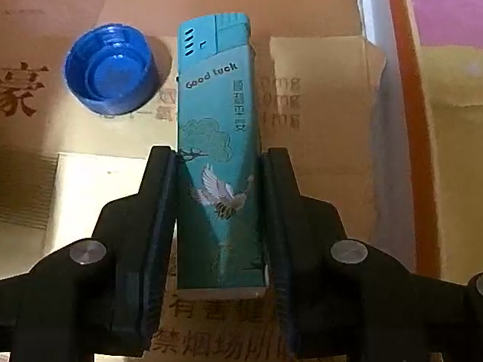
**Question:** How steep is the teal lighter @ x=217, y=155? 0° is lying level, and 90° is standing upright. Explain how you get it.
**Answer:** Ends: upper x=212, y=13; lower x=222, y=296
Axis, lower to upper (right, down, forward): x=-0.06, y=-0.95, z=0.31
Up: x=-0.05, y=-0.35, z=-0.93
Result: 3 degrees

